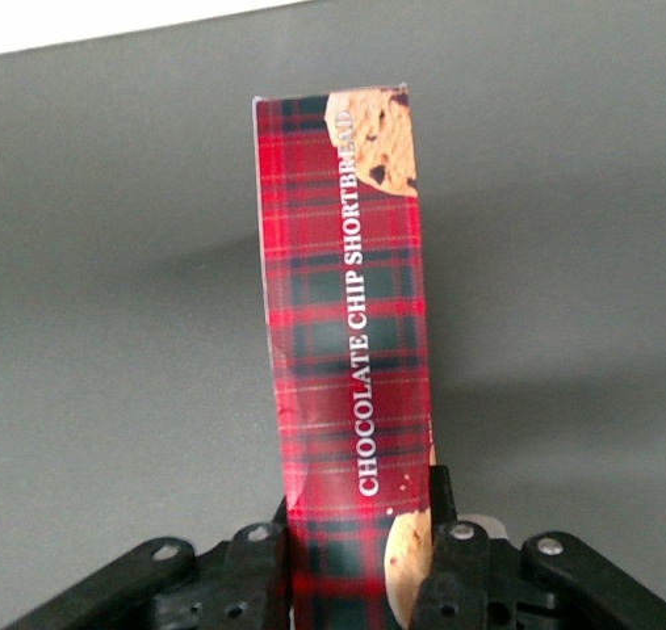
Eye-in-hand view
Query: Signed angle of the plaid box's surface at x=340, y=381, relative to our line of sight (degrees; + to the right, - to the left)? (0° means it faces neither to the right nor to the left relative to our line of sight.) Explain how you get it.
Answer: Normal (right, down, forward): (-0.13, -0.03, -0.99)
Result: -7
